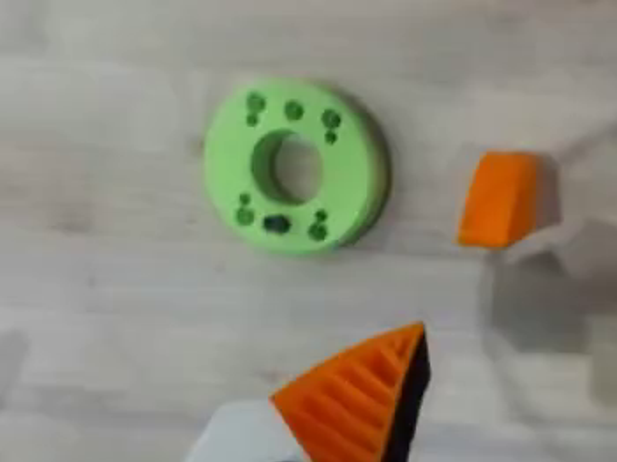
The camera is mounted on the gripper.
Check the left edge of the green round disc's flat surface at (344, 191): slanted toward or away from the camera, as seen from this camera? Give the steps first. Normal (right, down, forward): x=-0.43, y=0.09, z=-0.90
Result: Away from the camera
